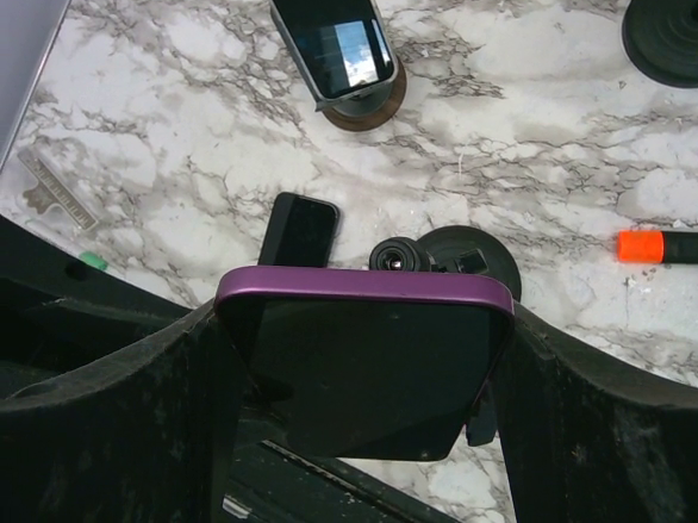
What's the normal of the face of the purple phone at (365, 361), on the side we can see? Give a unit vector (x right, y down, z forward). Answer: (-0.08, 0.79, -0.61)
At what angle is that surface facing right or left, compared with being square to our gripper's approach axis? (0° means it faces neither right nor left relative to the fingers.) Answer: 2° left
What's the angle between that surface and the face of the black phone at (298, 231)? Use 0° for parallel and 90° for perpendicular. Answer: 56°
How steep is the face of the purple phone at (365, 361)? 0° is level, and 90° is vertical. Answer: 57°
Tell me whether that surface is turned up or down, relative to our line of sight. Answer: down
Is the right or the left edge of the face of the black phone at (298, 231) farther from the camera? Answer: the left edge
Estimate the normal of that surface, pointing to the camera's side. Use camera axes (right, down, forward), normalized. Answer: (-0.32, -0.05, -0.95)
